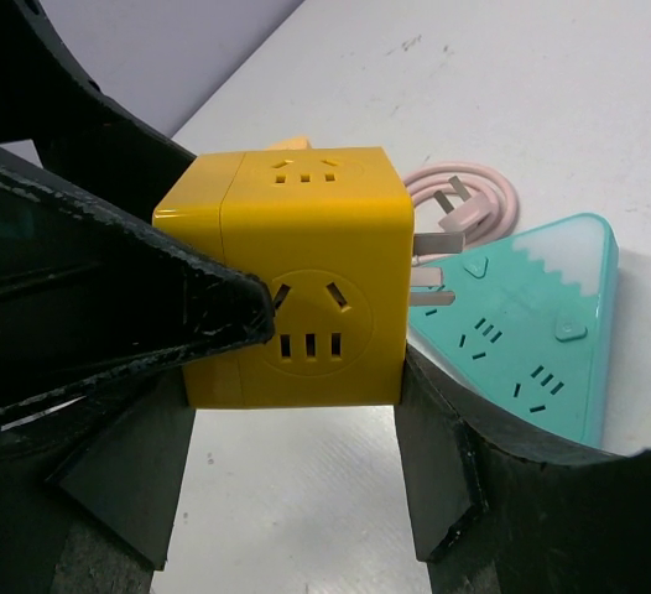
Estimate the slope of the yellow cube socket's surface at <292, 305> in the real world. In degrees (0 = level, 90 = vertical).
67 degrees.
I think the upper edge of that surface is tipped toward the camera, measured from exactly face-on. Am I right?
Yes.
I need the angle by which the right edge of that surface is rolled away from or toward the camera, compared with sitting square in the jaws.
Away by 3 degrees.
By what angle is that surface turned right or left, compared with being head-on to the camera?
0 degrees.
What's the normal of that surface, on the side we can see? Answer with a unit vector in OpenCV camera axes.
[0.06, 0.47, -0.88]
